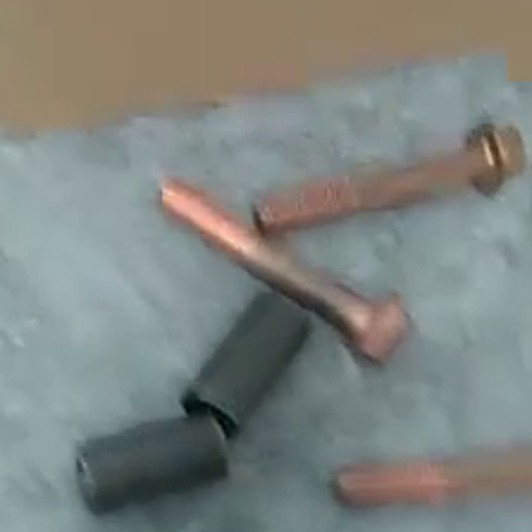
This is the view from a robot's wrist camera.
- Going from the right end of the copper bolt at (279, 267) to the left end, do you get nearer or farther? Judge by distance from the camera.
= Farther.
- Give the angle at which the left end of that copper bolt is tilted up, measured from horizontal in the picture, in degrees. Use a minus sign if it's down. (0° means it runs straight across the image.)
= 34
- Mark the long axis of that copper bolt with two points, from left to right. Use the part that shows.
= (160, 188) and (396, 346)
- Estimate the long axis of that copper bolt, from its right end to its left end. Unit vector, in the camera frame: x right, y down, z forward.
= [-0.81, -0.53, 0.26]
